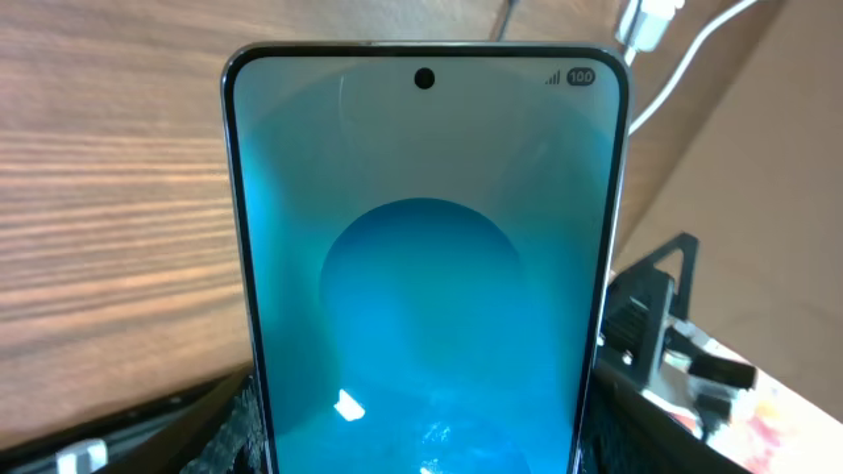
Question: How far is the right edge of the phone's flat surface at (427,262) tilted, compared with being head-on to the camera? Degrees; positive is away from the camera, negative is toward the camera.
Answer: 0

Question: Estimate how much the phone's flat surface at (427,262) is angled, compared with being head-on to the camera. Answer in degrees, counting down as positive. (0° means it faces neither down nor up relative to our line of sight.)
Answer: 20

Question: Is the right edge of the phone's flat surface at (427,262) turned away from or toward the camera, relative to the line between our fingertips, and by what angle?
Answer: 1° toward the camera

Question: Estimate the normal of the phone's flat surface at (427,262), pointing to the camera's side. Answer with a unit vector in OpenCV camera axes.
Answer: [-0.02, 0.29, -0.96]

